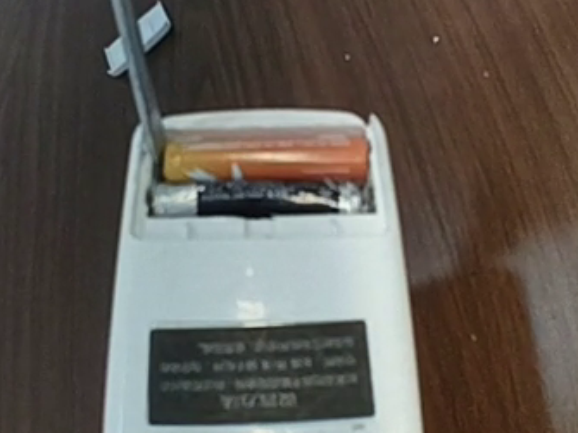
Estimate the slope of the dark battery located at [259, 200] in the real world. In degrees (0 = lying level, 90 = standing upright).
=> 30°
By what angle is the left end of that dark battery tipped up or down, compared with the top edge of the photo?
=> 1° down
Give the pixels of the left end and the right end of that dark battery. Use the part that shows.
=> [150, 202] and [368, 198]
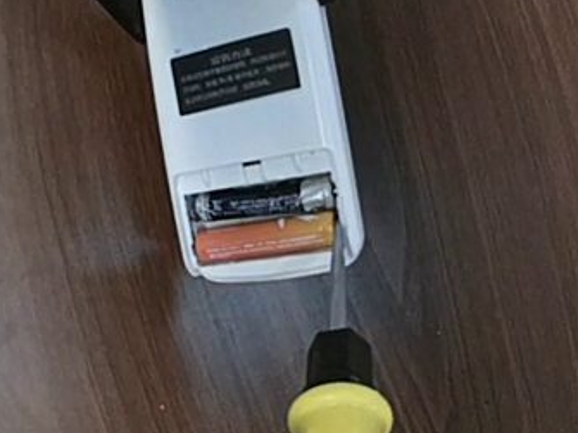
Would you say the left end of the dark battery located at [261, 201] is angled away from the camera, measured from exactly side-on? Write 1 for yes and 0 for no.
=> 1
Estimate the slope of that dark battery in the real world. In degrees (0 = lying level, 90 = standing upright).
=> 28°
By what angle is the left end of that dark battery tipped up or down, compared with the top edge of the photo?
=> 8° down
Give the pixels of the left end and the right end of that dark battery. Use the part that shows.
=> [190, 211] and [332, 191]
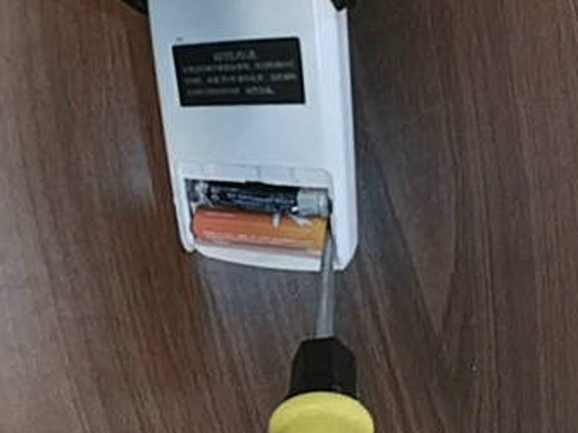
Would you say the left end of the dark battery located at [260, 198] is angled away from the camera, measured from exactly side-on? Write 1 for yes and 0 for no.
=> 1
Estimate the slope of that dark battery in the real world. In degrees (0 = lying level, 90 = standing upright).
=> 35°
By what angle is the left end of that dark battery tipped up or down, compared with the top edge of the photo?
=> 6° up
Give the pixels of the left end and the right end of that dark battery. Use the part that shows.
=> [189, 191] and [331, 204]
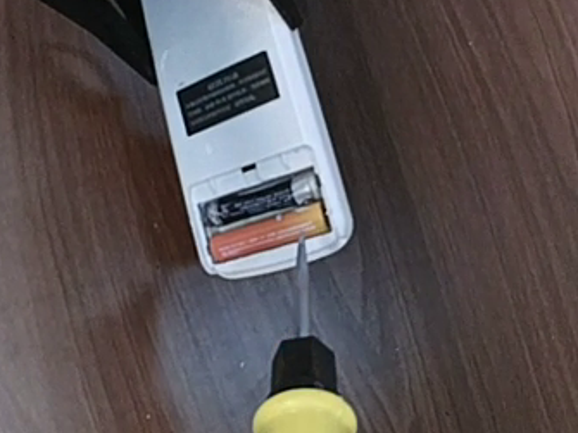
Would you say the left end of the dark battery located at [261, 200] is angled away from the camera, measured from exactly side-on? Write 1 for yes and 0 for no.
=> 1
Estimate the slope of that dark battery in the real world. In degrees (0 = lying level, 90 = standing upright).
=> 36°
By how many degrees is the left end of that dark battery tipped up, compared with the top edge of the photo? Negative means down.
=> -16
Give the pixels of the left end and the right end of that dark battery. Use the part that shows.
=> [204, 217] and [318, 184]
